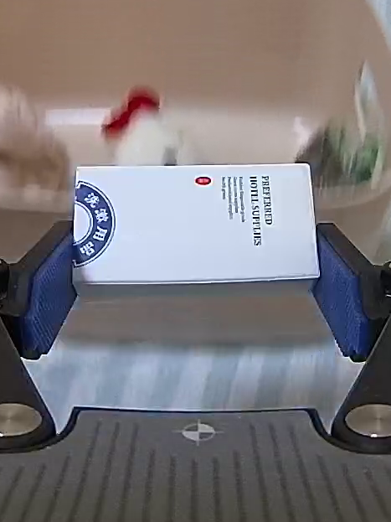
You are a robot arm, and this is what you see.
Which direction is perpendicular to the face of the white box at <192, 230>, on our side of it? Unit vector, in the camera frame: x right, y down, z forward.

x=-0.01, y=-0.34, z=-0.94

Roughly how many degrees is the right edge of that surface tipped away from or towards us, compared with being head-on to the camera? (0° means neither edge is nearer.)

towards by 1 degree

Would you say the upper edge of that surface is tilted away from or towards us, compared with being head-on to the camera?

away

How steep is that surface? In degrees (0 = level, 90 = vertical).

14 degrees

